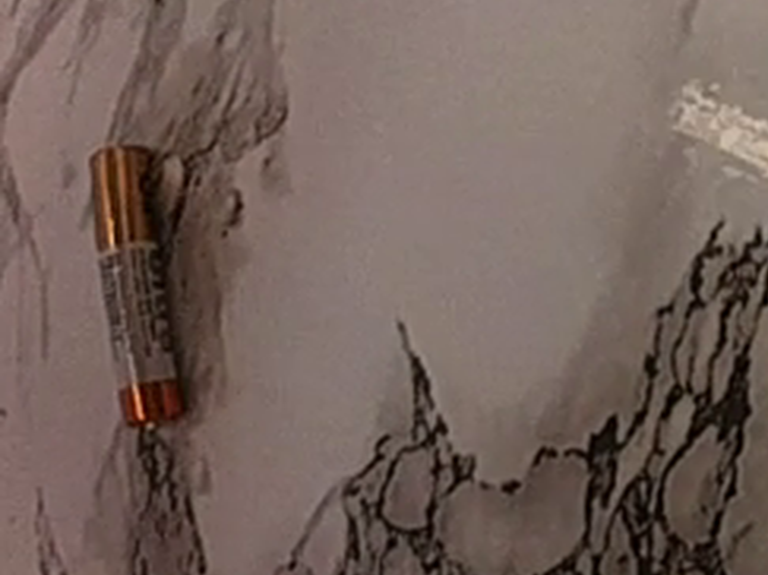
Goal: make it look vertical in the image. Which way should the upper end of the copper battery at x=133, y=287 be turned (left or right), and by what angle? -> turn it 8° right
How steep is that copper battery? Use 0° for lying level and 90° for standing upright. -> 1°
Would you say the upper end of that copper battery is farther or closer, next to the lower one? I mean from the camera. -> farther
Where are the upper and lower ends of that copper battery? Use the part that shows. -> x=118, y=145 and x=156, y=427
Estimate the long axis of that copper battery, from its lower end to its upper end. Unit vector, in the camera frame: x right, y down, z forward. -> x=-0.19, y=-0.97, z=0.16
